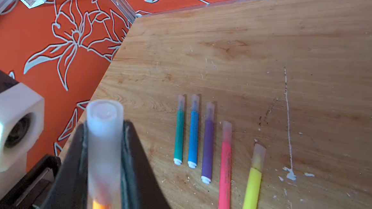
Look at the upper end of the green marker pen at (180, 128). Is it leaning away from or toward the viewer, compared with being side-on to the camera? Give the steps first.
Ends: upper (181, 94); lower (178, 165)
Axis, lower to upper (right, down, forward): (0.09, -0.85, 0.51)
Result: Away.
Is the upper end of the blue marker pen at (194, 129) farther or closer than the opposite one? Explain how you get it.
Ends: upper (195, 94); lower (192, 168)
Axis, lower to upper (right, down, forward): (0.13, -0.86, 0.50)
Result: Farther.
